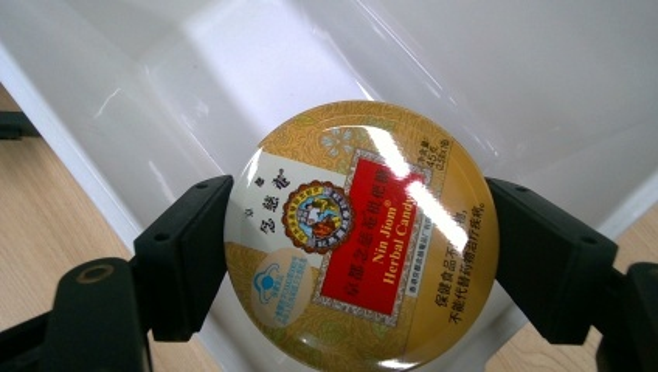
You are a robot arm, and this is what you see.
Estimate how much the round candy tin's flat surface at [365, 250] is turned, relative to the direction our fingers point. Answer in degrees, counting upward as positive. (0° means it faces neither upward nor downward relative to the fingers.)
25

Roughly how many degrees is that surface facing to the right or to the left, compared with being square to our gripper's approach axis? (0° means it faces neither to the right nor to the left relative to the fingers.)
Left by 1 deg.

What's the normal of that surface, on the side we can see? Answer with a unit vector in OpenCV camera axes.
(-0.01, -0.12, -0.99)

